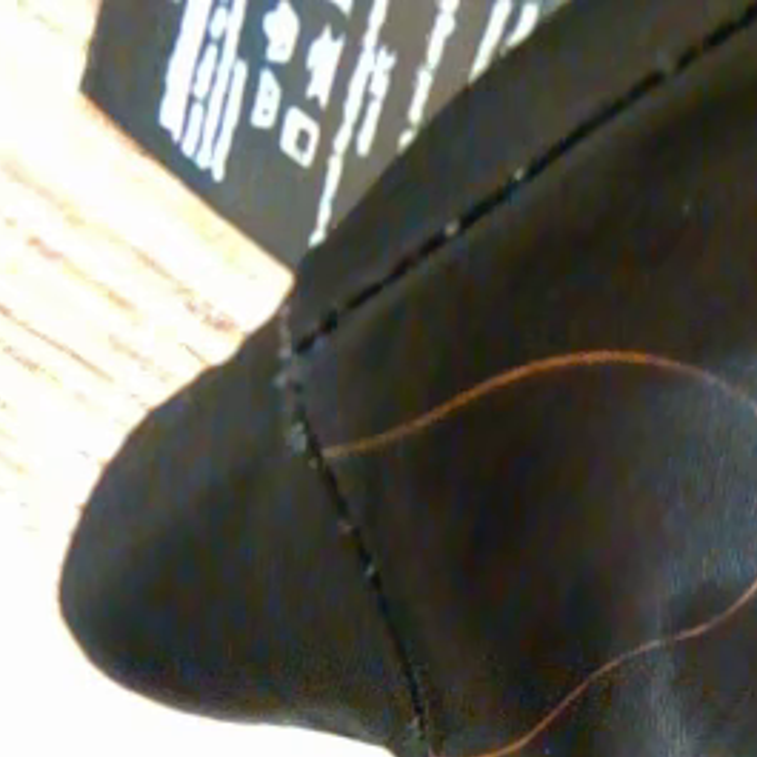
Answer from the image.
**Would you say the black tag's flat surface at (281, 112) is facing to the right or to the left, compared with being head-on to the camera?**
to the left

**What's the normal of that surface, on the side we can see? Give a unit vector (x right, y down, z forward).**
x=-0.42, y=0.29, z=-0.86

